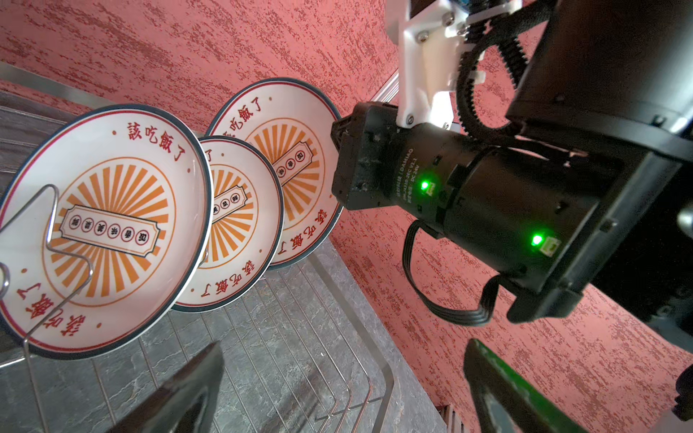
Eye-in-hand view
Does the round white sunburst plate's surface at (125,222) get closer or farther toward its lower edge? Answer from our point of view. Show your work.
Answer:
Normal (right, down, forward): [-0.08, -0.23, -0.97]
Result: closer
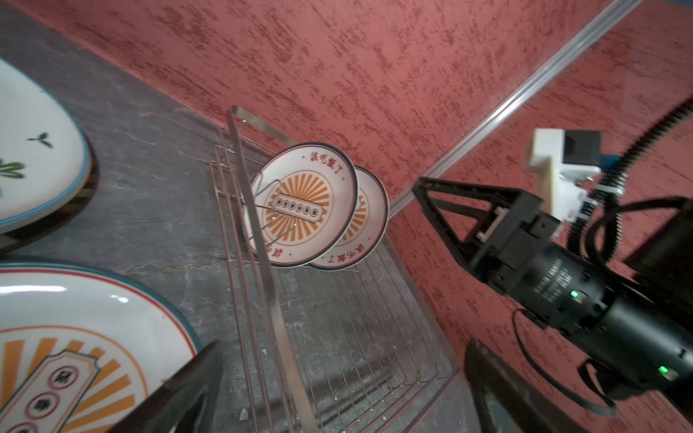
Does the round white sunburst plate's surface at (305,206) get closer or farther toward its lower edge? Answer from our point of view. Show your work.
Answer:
Normal (right, down, forward): [-0.30, -0.40, -0.87]
Result: closer
